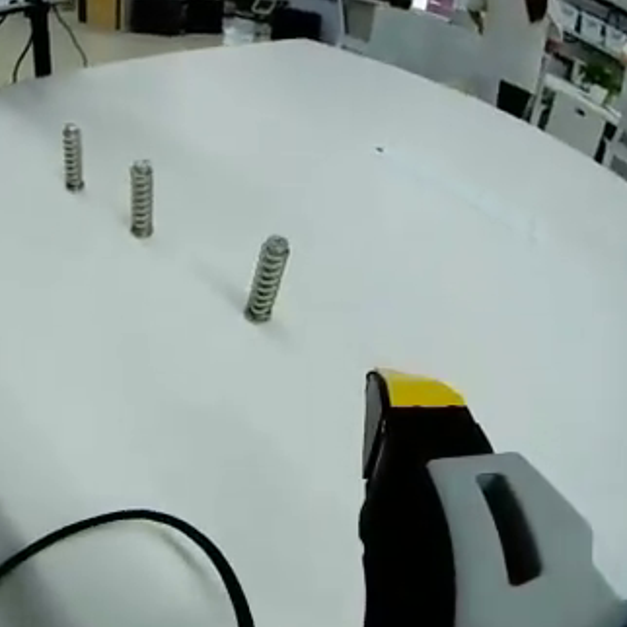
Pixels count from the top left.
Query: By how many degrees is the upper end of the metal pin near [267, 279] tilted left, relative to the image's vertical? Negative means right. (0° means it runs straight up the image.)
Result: -16
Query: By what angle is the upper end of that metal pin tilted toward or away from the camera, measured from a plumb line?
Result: 1 degree toward the camera
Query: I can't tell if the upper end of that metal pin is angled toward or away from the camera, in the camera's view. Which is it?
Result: toward the camera
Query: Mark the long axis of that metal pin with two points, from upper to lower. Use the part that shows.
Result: [278, 235] and [254, 322]
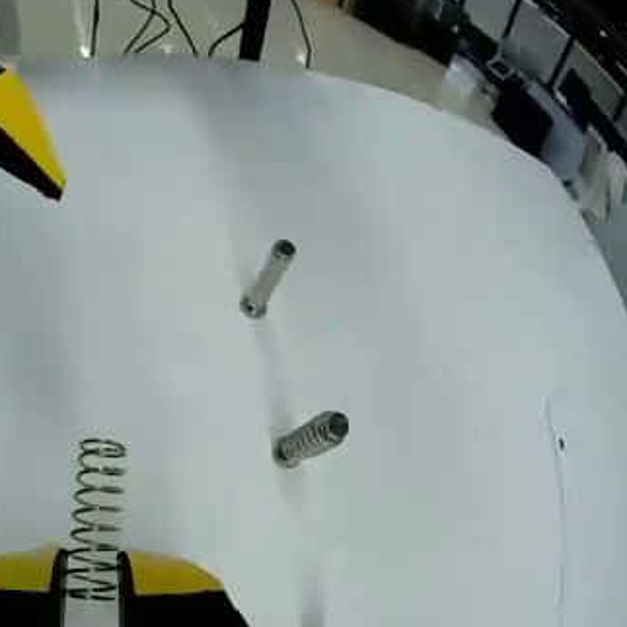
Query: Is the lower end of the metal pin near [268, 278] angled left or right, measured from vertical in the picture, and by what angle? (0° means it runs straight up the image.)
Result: 29 degrees left
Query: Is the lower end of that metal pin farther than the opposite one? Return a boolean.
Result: true
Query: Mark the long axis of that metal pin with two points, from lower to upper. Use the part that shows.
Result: [247, 315] and [288, 240]
